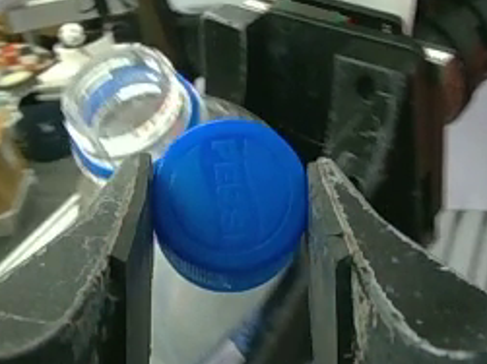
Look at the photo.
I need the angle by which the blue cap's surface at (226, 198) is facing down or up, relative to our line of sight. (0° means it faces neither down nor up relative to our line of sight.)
12 degrees up

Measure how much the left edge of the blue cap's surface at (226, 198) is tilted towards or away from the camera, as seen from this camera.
4 degrees towards

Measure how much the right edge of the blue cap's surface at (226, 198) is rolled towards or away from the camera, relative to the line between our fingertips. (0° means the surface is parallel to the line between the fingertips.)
5 degrees away

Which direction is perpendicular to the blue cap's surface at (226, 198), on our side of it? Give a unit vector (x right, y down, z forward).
(0.10, -0.22, -0.97)

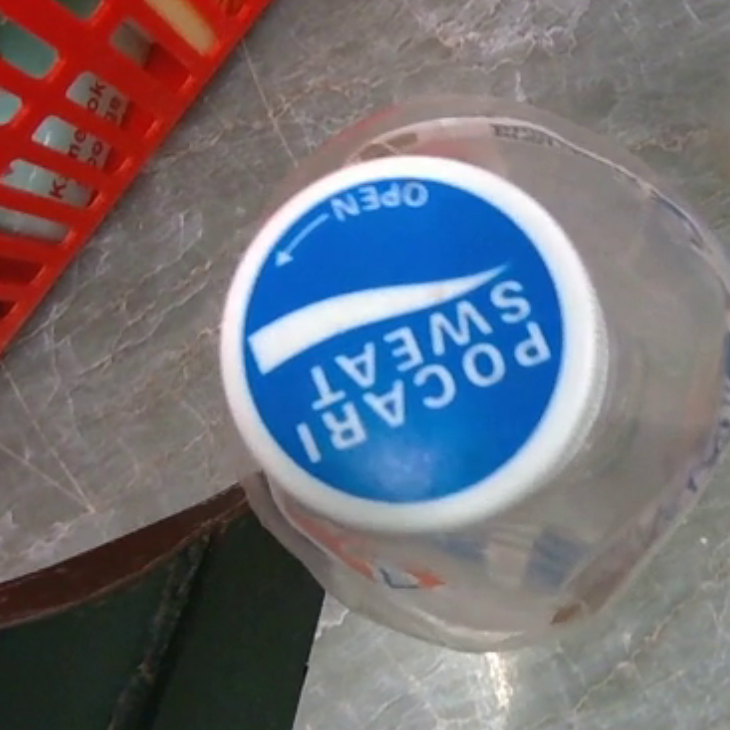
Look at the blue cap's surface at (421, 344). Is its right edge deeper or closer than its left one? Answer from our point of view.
closer

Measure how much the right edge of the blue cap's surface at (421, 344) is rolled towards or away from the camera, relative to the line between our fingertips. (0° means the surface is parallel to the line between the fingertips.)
7 degrees towards

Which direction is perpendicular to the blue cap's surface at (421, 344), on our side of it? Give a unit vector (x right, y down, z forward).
(-0.37, -0.15, -0.92)

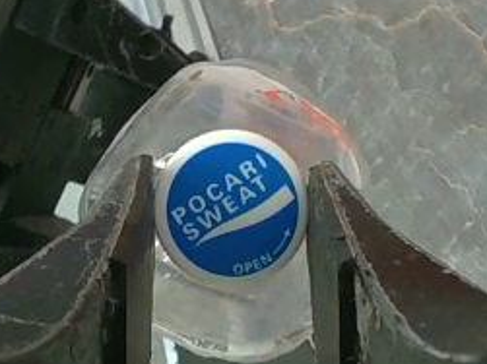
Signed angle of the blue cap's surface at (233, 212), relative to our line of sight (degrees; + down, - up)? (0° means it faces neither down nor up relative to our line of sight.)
4

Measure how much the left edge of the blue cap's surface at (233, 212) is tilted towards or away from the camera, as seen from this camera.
0 degrees

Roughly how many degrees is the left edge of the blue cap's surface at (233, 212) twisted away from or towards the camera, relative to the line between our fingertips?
1 degree towards

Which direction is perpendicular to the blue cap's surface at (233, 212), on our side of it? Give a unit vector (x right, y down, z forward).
(0.02, 0.04, -1.00)

